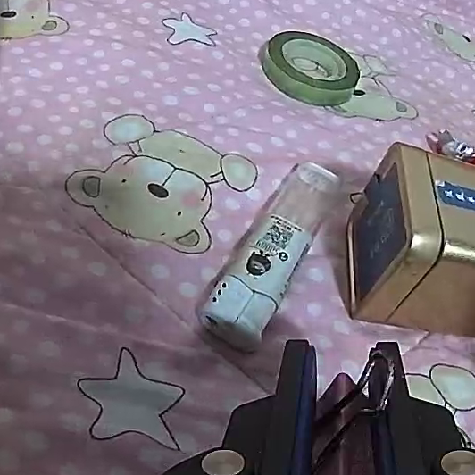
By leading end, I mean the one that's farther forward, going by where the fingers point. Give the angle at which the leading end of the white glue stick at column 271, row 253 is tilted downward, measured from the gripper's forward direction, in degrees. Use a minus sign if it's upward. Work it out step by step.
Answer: Ends: upper column 321, row 166; lower column 221, row 339
Axis, lower to upper (right, down, forward): (0.40, -0.59, 0.70)
Fingers: (0.16, -0.30, 0.94)
Result: -20
